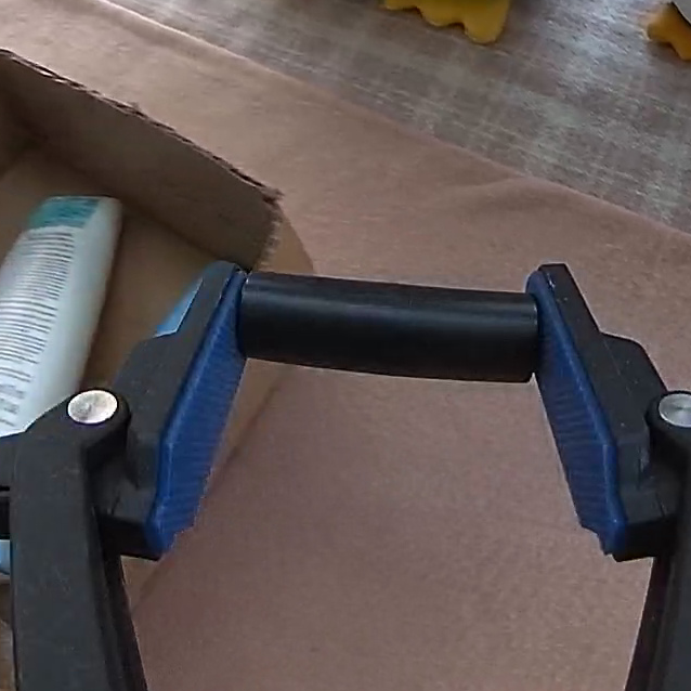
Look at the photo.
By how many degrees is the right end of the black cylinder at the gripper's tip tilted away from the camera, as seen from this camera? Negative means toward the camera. -2
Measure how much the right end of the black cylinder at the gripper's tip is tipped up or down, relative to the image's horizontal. 5 degrees down
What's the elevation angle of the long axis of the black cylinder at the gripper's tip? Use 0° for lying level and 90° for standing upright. 4 degrees
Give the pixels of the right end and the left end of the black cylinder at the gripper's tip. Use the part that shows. (x=539, y=341) and (x=238, y=314)
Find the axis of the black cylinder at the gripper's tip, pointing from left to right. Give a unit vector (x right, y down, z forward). x=0.99, y=0.10, z=-0.10
